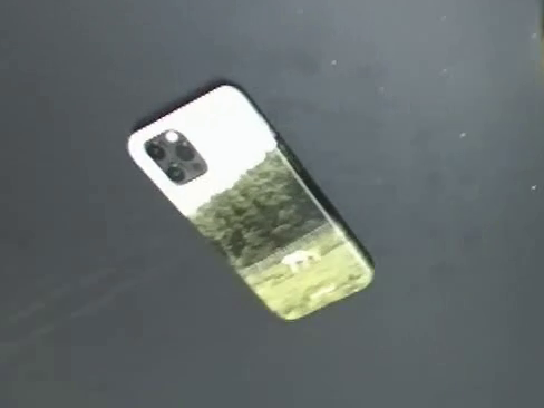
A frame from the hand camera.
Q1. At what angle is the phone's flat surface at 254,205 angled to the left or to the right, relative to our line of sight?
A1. to the left by 10°

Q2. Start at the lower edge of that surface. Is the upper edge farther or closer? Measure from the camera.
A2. closer

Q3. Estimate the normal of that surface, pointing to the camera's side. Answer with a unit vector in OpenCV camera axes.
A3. x=-0.14, y=0.47, z=-0.87

